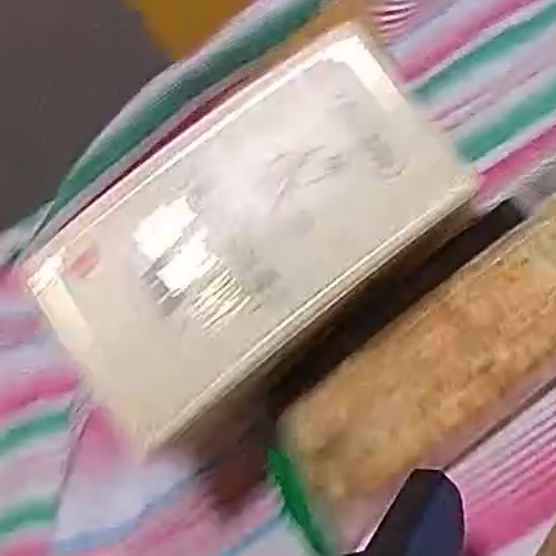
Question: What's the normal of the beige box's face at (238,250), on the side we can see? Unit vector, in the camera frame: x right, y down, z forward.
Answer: [-0.13, -0.12, -0.98]

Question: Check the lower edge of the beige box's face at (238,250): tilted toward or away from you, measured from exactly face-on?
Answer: toward

